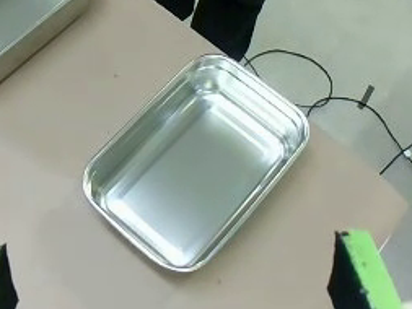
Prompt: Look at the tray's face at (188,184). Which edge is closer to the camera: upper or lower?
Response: Lower

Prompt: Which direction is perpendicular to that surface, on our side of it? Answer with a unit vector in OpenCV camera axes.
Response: (0.13, -0.35, -0.93)

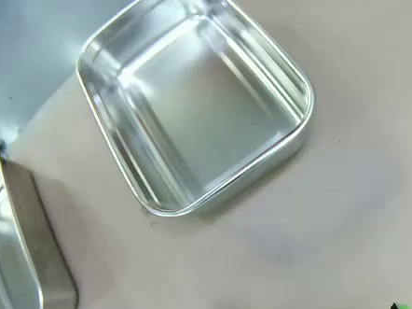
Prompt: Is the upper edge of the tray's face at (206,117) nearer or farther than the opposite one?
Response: Farther

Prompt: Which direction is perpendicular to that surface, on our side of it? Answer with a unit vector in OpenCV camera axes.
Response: (-0.33, -0.26, -0.91)

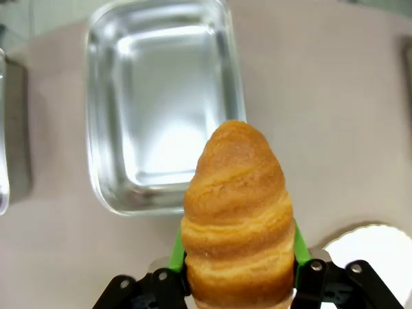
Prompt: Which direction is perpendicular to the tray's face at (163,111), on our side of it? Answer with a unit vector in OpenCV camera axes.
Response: (0.01, 0.08, -1.00)

